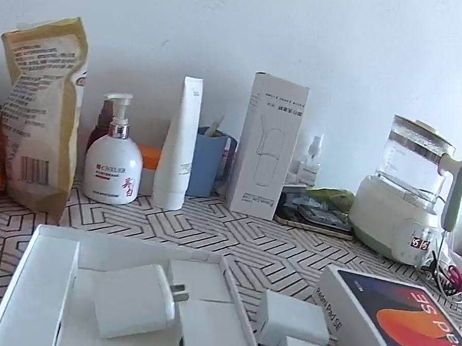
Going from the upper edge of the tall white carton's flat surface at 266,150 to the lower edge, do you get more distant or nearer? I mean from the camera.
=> more distant
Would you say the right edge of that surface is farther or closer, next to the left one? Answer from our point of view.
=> farther
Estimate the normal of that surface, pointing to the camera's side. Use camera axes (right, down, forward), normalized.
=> x=0.11, y=0.27, z=-0.96
